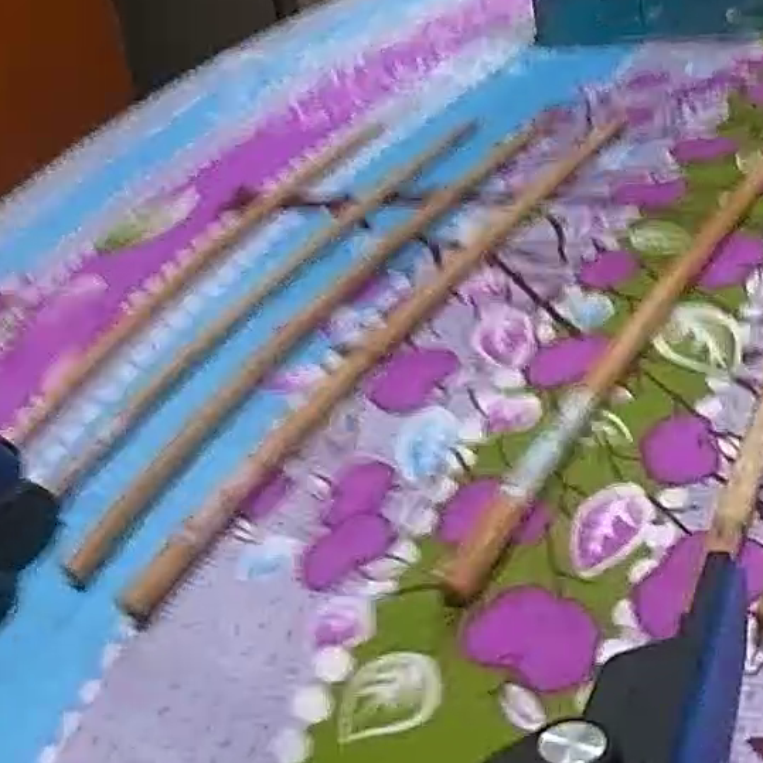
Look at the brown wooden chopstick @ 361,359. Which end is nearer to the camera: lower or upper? lower
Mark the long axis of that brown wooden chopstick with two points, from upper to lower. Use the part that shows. 623,123 and 132,619
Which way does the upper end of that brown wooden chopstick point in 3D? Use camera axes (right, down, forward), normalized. x=0.60, y=-0.60, z=0.53
